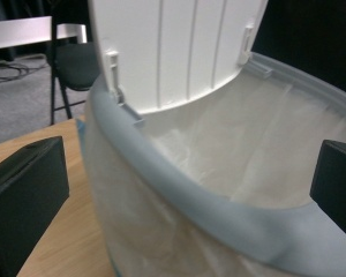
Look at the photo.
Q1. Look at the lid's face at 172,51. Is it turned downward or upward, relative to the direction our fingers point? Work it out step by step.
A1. Normal (right, down, forward): [0.66, 0.48, -0.58]
Fingers: [-0.03, -0.30, 0.95]
Result: down

